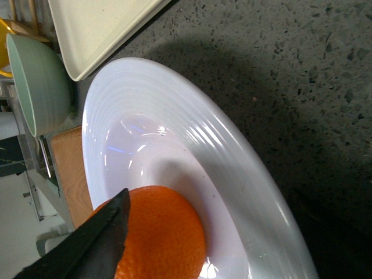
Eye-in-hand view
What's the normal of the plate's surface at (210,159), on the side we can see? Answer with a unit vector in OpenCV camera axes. (-0.76, 0.29, -0.58)
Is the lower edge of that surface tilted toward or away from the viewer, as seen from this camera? Away from the viewer.
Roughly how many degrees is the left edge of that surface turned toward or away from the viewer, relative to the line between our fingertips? 50 degrees away from the viewer.
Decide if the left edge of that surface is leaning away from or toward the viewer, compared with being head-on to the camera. Away from the viewer.
